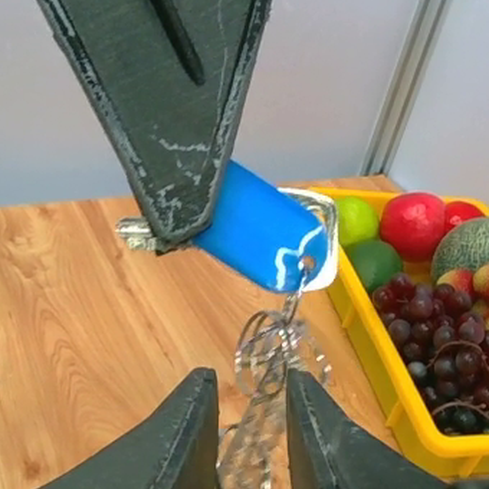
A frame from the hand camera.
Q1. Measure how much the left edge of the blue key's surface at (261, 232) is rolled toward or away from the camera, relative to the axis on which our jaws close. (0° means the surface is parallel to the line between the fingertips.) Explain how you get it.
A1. Normal (right, down, forward): x=0.06, y=-0.08, z=-1.00
Line between the fingertips: x=1.00, y=-0.01, z=-0.04
Result: 6° toward the camera

